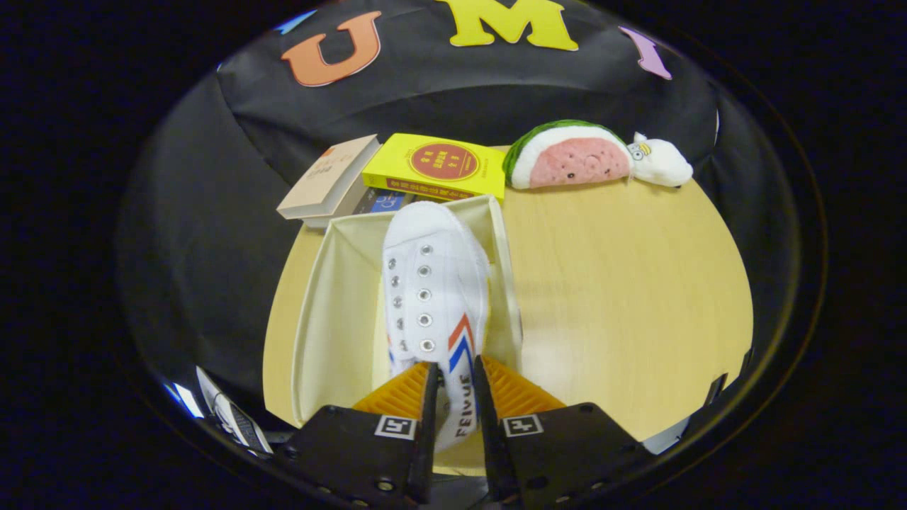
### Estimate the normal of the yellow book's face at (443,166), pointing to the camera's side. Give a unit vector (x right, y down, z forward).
[0.13, -0.41, -0.90]

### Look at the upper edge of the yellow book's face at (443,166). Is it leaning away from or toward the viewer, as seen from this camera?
Away.

